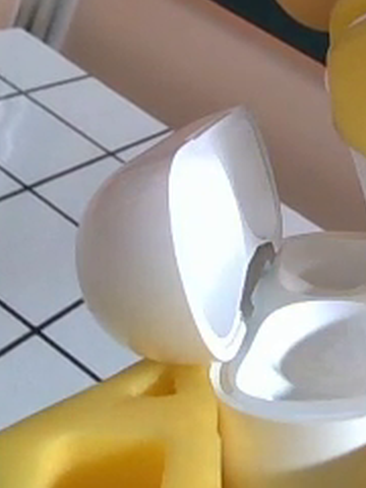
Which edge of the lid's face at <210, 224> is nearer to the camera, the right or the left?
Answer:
Left.
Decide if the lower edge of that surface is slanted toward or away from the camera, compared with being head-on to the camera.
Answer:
Toward.
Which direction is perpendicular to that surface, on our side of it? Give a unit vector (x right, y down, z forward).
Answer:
x=0.92, y=-0.20, z=-0.34
